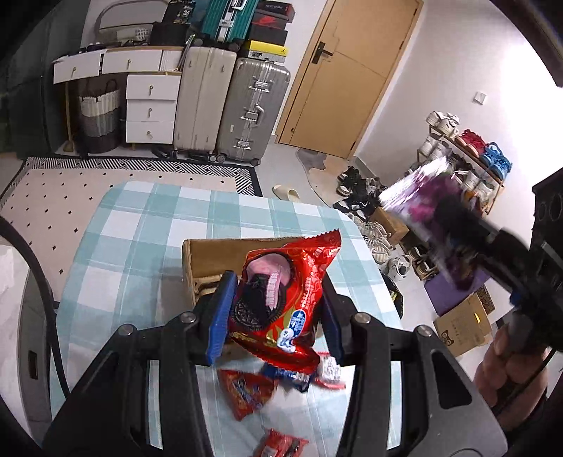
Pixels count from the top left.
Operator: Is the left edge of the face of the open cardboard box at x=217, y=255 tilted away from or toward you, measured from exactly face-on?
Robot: toward me
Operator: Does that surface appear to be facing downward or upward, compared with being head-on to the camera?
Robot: downward
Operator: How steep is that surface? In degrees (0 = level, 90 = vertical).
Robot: 82°
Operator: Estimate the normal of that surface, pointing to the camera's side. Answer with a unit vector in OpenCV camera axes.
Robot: x=0.33, y=0.63, z=-0.71
